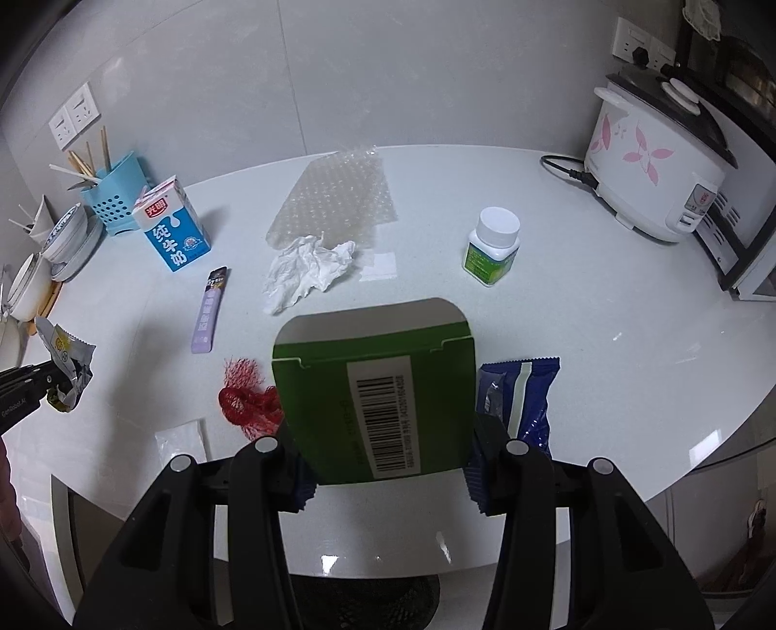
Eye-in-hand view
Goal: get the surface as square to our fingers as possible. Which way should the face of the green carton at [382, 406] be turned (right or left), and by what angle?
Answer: Turn it left by 5 degrees
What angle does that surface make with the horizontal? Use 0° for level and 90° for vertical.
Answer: 53 degrees
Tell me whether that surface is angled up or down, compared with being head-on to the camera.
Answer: Down
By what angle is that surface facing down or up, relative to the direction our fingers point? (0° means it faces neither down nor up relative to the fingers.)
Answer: Down by 6 degrees
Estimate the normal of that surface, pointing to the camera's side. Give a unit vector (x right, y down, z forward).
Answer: (0.06, 0.36, -0.93)
